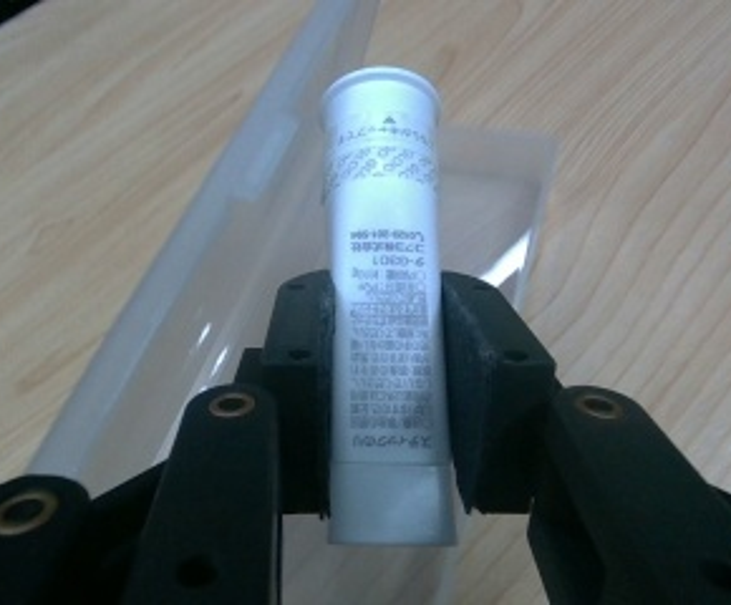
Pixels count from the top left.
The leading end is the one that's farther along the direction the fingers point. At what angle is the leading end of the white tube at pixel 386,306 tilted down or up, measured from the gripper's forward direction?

51 degrees up

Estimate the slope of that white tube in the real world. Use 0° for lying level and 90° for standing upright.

11 degrees

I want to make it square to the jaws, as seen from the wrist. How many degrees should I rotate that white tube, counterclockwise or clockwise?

turn it 2 degrees clockwise

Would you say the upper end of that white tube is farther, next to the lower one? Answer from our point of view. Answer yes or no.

yes

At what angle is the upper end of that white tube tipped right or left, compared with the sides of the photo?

4 degrees left

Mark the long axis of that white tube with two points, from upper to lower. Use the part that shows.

370,68 and 401,545

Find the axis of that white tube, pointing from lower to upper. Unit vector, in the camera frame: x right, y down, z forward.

x=-0.05, y=-0.93, z=0.36

